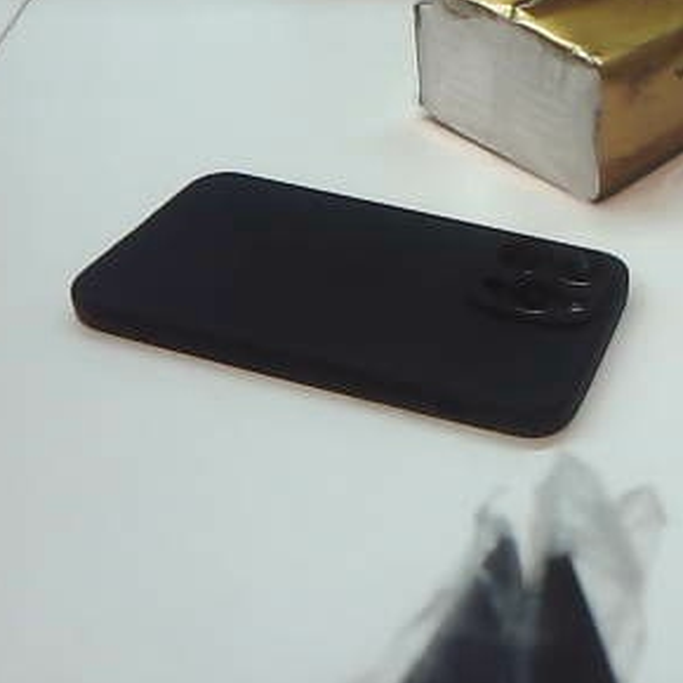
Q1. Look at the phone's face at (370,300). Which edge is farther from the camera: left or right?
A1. Left

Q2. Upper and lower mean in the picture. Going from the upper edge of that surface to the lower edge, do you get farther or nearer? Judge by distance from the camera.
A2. Nearer

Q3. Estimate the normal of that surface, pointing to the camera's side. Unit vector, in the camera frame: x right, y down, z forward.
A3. [-0.11, -0.74, -0.67]

